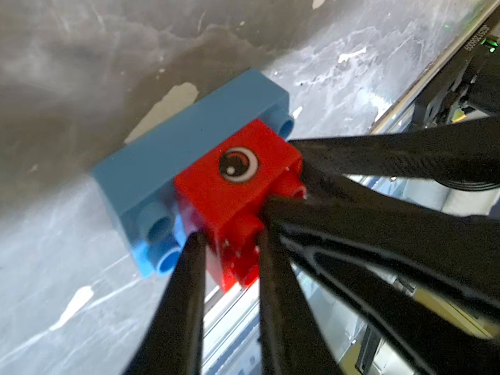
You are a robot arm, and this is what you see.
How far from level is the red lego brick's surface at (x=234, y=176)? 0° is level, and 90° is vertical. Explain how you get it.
Normal (right, down, forward): [0.09, -0.49, -0.87]
Up: [0.67, 0.59, -0.44]
Result: 81°.
